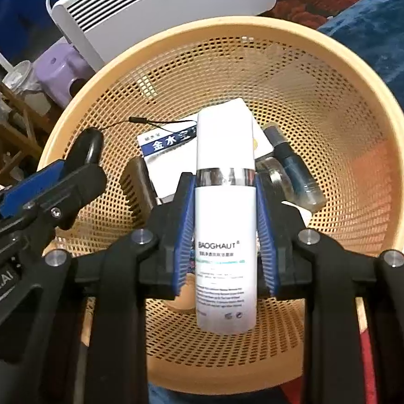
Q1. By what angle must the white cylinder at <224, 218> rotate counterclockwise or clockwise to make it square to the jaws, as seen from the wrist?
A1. 0°

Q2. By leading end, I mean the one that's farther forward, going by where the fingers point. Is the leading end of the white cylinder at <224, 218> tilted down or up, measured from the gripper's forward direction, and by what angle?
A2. 57° up

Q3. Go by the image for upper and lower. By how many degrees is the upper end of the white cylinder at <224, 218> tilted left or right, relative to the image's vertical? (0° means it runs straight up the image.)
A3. 0°

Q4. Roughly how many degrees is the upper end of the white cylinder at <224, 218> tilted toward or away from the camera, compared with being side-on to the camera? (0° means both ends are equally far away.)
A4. 3° toward

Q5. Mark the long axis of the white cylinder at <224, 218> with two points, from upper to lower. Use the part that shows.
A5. <223, 99> and <224, 334>

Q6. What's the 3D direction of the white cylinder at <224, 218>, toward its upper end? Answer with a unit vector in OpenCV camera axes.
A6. x=0.01, y=-1.00, z=0.01

